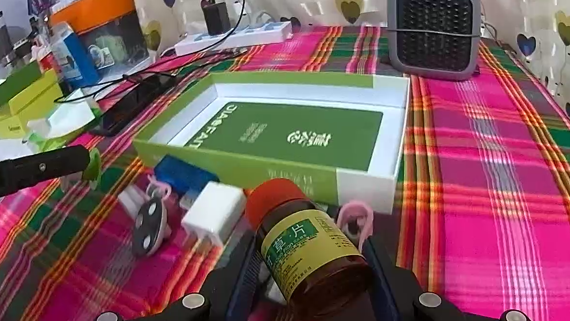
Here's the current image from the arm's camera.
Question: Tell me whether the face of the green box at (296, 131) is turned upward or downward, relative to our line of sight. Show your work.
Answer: Normal (right, down, forward): (-0.17, -0.76, -0.63)
Result: Up.

